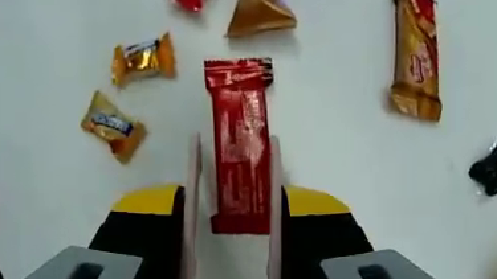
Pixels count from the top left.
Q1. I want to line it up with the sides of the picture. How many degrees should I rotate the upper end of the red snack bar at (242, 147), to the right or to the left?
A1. turn it 2 deg to the right

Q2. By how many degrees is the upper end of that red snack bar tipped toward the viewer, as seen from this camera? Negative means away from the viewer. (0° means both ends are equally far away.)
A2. -3

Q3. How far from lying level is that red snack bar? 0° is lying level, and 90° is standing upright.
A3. 2 deg

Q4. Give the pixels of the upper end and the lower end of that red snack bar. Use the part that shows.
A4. (238, 58) and (244, 234)

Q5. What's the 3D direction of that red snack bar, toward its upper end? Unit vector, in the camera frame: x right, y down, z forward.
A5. [-0.04, -1.00, 0.08]

